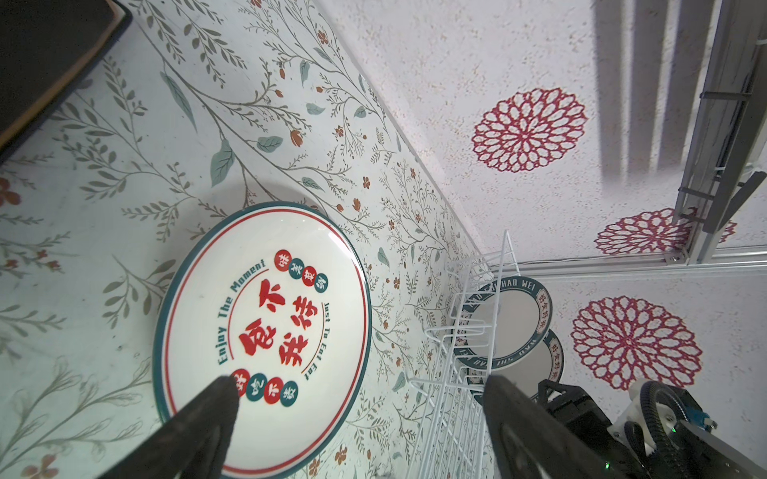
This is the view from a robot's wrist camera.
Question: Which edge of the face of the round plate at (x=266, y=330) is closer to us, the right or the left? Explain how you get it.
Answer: Normal (right, down, forward): x=0.81, y=-0.14, z=-0.57
Result: left

